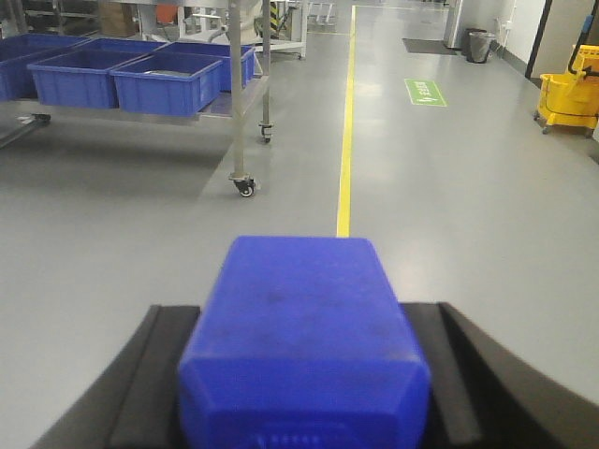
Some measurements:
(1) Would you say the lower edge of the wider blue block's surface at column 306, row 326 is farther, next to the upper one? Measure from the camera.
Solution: Nope
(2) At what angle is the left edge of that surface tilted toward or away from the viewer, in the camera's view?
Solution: Toward by 3°
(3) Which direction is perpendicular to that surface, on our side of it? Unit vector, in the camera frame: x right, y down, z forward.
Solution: (0.02, -0.91, -0.41)
